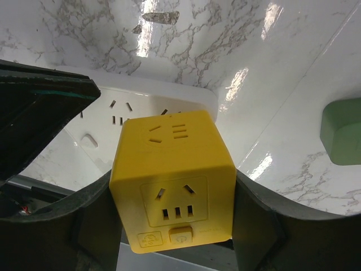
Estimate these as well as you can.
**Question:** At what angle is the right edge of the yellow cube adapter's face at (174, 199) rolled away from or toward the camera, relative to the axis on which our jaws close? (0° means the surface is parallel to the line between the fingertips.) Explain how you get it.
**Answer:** Normal (right, down, forward): x=0.12, y=0.45, z=-0.89
Line between the fingertips: x=1.00, y=-0.01, z=0.01
Result: 6° away from the camera

